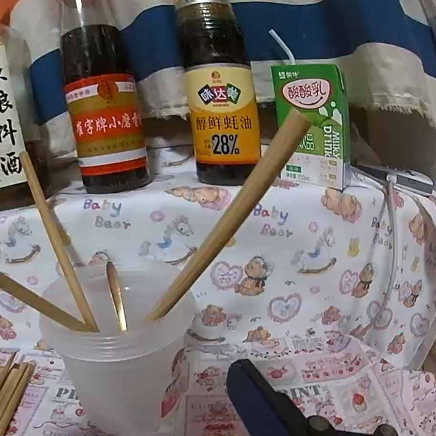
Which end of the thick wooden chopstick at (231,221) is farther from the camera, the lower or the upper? Lower.
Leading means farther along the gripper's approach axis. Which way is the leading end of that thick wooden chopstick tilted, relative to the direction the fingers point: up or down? Down.
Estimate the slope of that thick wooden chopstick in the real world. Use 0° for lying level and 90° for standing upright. 54°.
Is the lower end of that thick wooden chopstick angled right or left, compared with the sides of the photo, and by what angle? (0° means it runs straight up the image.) Left by 36°.
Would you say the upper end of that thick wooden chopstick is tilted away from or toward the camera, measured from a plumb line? Toward.
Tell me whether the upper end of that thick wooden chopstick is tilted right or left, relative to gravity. Right.
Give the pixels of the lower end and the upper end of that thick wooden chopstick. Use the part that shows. (150,323) and (302,115)
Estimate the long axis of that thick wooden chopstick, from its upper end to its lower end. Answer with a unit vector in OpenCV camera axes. [-0.51, 0.71, 0.49]
